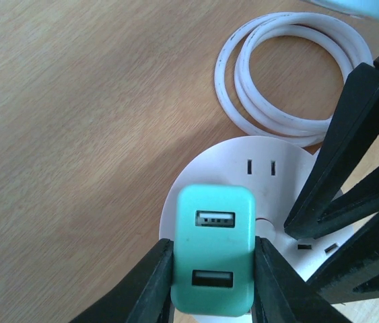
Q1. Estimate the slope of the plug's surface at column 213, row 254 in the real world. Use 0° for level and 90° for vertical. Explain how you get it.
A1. Normal (right, down, forward): x=-0.11, y=-0.17, z=-0.98
Up: x=-0.08, y=-0.24, z=-0.97
Result: 4°

